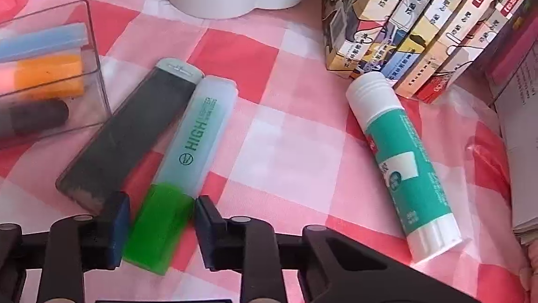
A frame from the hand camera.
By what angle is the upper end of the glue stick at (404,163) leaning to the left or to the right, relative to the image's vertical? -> To the left by 23 degrees.
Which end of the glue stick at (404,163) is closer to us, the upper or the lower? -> The lower end.
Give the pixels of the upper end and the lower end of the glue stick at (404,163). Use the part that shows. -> (360,76) and (437,254)
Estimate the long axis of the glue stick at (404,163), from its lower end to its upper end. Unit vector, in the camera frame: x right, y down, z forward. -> x=-0.26, y=-0.84, z=0.47
